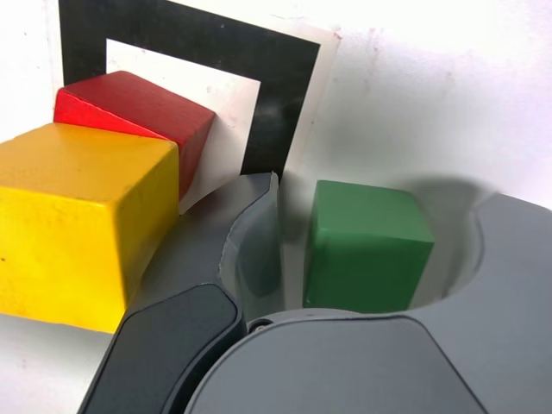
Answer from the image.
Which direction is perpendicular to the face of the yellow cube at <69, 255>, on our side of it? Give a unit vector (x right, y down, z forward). (-0.05, 0.46, -0.89)
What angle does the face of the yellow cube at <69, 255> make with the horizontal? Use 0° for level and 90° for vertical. 3 degrees
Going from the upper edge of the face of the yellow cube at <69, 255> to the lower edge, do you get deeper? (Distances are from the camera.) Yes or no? Yes
